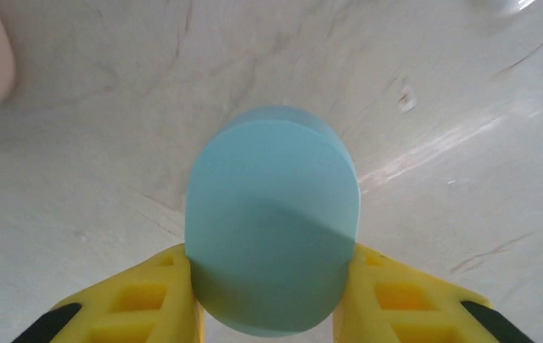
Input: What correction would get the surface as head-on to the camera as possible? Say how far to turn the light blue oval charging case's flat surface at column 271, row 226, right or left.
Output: Turn it 4° right
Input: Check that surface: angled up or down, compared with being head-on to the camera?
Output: Down
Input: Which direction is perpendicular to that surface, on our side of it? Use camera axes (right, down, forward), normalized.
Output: x=-0.06, y=0.31, z=-0.95
